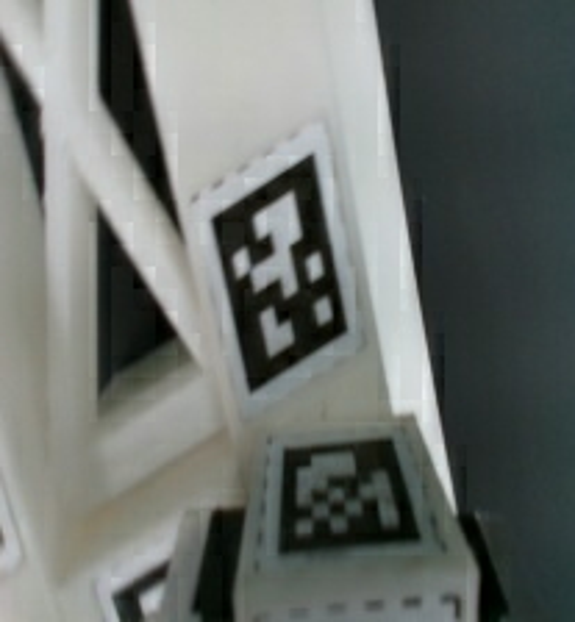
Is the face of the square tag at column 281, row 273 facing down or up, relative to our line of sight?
down

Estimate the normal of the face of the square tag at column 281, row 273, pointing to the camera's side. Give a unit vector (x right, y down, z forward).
[-0.02, 0.23, -0.97]

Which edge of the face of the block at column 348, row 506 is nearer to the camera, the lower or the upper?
the lower edge

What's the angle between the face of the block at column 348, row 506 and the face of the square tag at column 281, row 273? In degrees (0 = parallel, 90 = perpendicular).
86°

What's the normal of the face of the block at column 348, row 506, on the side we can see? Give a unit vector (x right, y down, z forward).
[-0.03, -0.95, -0.30]

